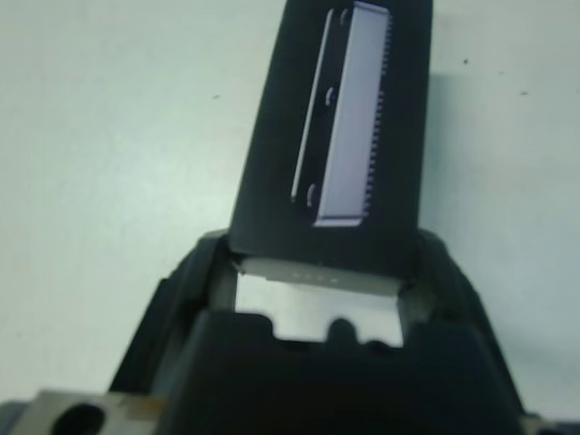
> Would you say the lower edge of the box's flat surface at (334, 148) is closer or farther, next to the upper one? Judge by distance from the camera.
Closer
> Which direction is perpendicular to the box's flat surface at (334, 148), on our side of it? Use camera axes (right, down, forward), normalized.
[-0.11, -0.32, -0.94]
